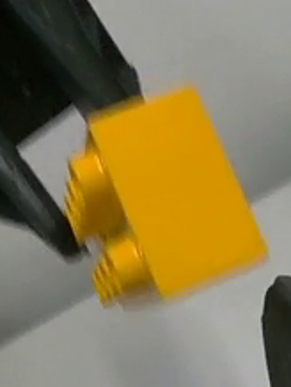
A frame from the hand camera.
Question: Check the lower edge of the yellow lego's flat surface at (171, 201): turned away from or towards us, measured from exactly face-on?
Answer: Towards.

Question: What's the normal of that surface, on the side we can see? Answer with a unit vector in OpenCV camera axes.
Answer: [0.00, -0.28, -0.96]

